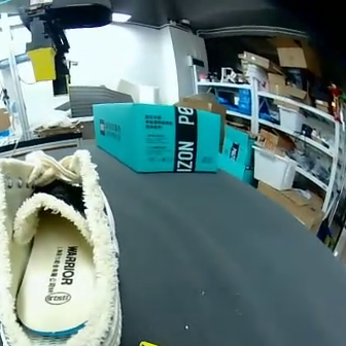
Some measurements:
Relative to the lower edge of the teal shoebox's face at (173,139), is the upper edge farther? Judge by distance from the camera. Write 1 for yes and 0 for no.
0
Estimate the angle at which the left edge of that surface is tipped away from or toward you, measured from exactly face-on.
33 deg toward
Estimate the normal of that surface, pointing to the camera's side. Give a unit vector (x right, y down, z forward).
[0.51, 0.31, -0.80]
